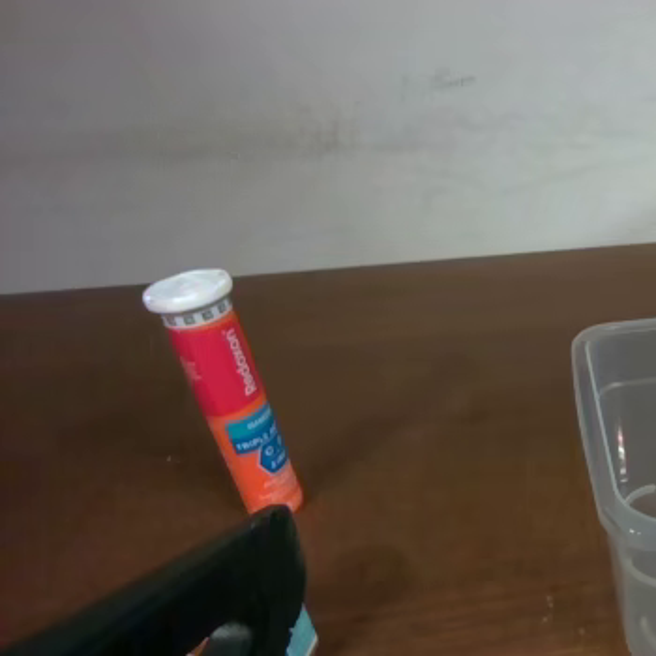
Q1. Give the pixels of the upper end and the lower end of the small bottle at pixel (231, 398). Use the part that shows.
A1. (181, 273) and (279, 518)

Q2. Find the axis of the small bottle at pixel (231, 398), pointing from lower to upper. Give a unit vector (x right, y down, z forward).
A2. (-0.21, -0.84, -0.51)

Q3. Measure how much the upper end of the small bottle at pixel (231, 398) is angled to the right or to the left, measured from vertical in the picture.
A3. to the left by 22 degrees

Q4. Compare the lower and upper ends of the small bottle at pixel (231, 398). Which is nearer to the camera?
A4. the upper end

